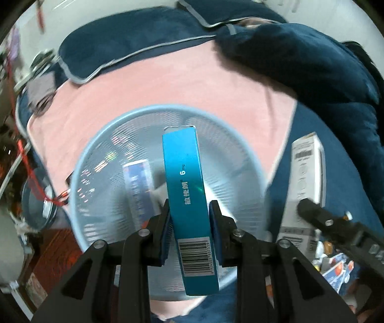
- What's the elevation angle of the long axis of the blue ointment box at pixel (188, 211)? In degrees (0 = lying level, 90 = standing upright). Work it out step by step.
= Ends: upper (177, 126); lower (202, 295)
Axis, lower to upper (right, down, forward): (-0.14, -0.97, 0.18)
Up: (0.13, -0.40, -0.91)
Result: 12 degrees
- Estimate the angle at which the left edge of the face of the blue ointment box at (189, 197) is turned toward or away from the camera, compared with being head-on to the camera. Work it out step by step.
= Normal (right, down, forward): (-0.13, -0.16, -0.98)
Result: 9 degrees away from the camera
